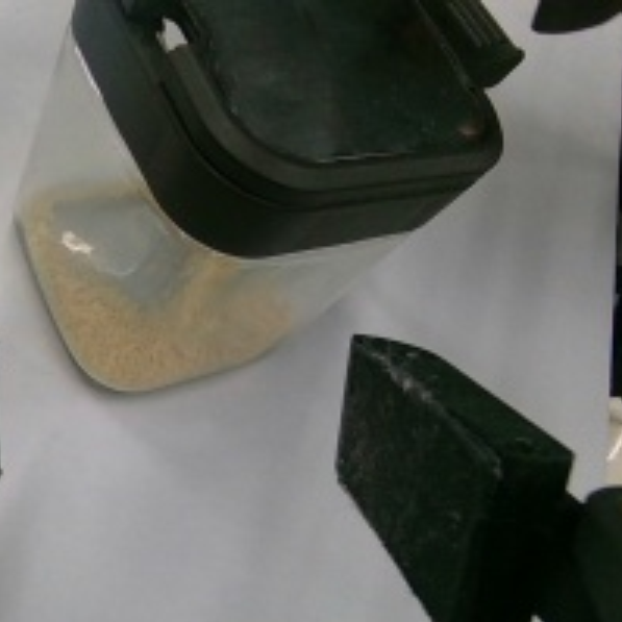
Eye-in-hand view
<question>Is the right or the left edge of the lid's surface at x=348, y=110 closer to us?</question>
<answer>Left.</answer>
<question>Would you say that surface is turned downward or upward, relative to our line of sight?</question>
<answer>Up.</answer>
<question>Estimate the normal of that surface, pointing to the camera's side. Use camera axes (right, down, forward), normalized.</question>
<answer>(0.53, -0.47, -0.71)</answer>
